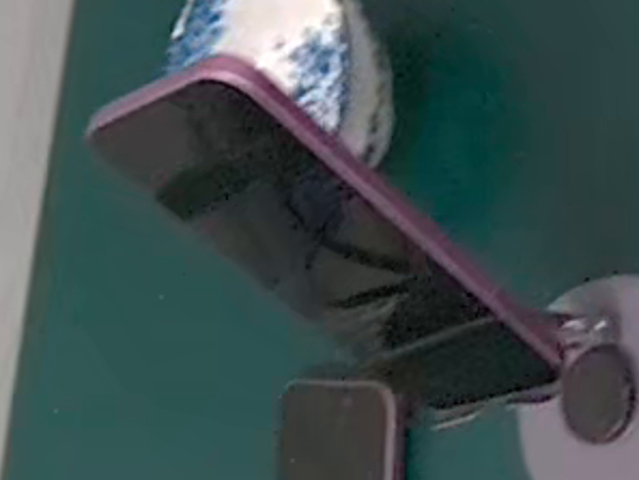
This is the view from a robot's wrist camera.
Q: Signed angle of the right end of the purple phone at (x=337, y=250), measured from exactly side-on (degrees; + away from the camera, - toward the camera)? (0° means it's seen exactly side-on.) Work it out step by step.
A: Ends: right (x=530, y=421); left (x=129, y=66)
Axis, left to right (right, down, forward): x=0.68, y=0.57, z=0.46
Result: 29
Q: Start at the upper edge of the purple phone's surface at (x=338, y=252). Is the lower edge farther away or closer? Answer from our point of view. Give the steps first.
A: Normal (right, down, forward): x=-0.27, y=0.78, z=-0.57
Result: farther away
